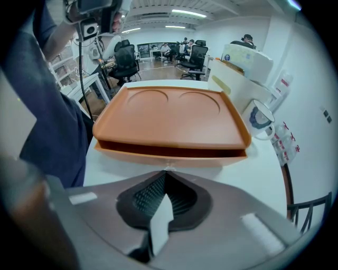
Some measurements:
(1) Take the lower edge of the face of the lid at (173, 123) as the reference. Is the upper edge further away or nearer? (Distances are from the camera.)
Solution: Further away
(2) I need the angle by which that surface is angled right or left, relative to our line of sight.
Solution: Right by 4 degrees
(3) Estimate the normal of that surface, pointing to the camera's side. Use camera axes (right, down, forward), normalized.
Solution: (0.01, -0.48, -0.87)
